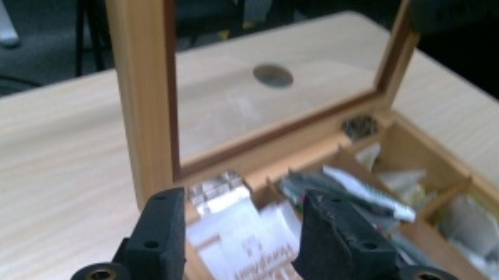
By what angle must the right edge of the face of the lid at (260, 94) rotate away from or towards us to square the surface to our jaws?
turn it towards us by 7 deg
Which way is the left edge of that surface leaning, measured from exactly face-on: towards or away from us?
towards
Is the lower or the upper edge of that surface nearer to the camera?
lower
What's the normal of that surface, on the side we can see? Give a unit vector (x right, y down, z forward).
(0.20, -0.73, -0.66)
